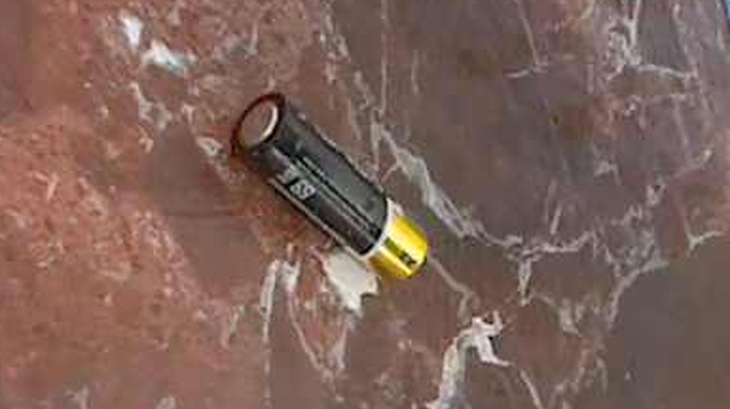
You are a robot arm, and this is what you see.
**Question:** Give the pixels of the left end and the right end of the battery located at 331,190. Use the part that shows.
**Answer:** 241,114 and 420,266

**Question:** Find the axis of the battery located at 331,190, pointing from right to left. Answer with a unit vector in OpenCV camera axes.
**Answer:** (-0.62, -0.50, -0.61)

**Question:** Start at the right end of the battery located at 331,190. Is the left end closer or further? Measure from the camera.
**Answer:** closer

